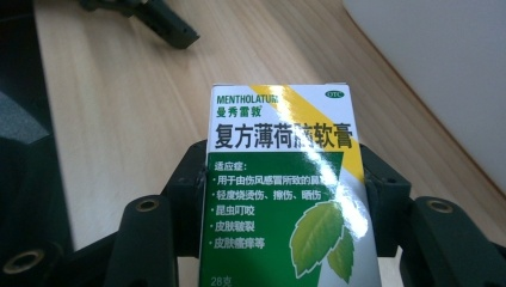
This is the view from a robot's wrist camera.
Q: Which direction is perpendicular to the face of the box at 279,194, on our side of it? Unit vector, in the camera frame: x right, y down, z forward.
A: (-0.03, -0.41, -0.91)
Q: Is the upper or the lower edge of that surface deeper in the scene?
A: Upper.
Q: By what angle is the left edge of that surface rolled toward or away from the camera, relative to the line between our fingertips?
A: 2 deg away.
